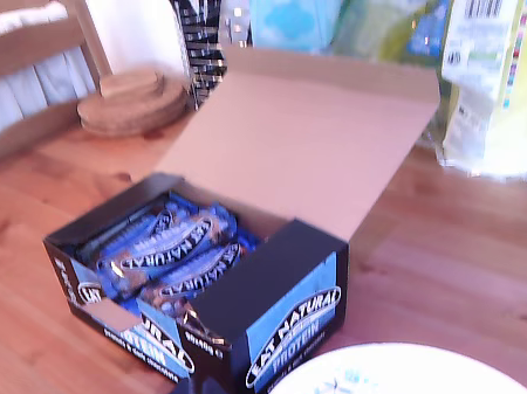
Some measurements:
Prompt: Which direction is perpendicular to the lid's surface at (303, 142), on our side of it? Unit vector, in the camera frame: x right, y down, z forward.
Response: (-0.35, -0.58, -0.74)

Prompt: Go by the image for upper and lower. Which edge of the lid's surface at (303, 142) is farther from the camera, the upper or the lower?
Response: The upper edge

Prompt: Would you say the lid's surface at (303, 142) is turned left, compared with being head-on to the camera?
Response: Yes

